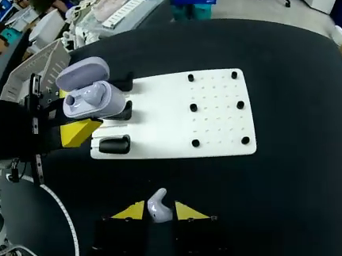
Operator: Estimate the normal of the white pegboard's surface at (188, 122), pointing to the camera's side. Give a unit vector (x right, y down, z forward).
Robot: (-0.20, -0.29, -0.94)
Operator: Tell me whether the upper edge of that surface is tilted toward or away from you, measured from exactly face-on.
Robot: Away
